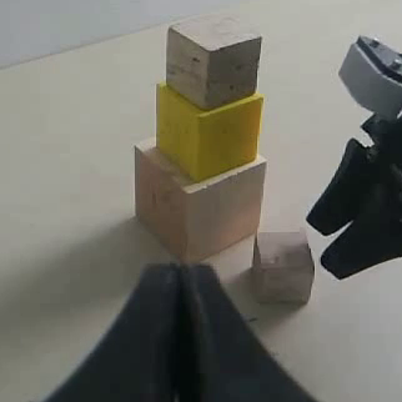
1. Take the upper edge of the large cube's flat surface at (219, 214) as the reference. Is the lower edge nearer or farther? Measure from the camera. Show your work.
Normal (right, down, forward): x=0.59, y=0.52, z=-0.62
Result: Farther.
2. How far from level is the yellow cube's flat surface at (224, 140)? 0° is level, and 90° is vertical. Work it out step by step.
Normal (right, down, forward): x=0.54, y=0.55, z=-0.64
Up: x=0.04, y=-0.76, z=-0.65
Result: 89 degrees.
